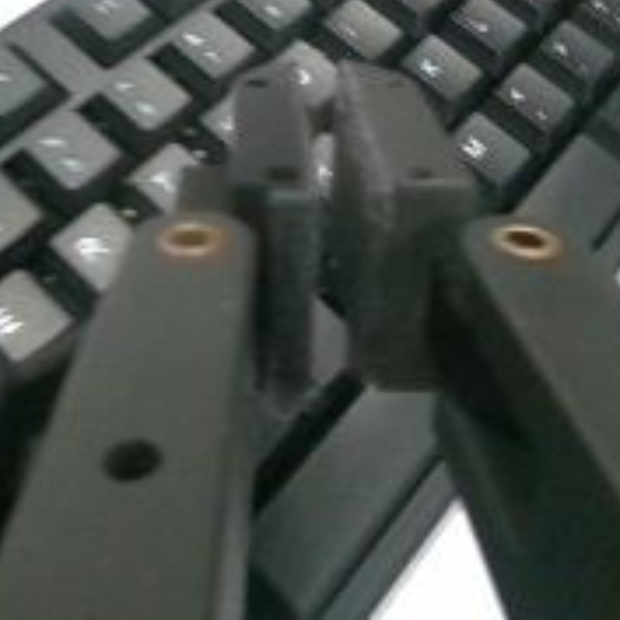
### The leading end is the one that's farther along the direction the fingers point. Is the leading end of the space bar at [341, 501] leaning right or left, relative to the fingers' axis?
Right.

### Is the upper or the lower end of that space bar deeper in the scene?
The upper end.

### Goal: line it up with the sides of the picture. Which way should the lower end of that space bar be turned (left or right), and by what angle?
Turn it 40° right.

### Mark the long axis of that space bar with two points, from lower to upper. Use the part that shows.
[249, 613] and [427, 396]

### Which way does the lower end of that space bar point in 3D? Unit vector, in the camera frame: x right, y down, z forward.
[-0.65, 0.65, -0.39]

